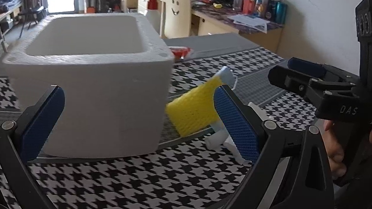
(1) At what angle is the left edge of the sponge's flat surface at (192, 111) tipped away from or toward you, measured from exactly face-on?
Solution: 11° toward
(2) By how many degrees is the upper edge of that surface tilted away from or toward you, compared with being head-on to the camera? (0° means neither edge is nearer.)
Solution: 16° away
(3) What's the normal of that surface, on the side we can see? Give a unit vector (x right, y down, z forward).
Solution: [0.14, -0.31, -0.94]
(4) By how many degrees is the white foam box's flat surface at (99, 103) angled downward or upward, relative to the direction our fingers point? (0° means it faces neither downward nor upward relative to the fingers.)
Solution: 5° down
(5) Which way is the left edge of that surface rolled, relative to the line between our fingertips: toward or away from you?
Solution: toward
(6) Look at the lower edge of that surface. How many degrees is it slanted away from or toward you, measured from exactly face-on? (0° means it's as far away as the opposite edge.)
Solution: 43° away
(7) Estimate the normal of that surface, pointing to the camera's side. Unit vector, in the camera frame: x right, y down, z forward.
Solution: [0.38, 0.66, -0.64]
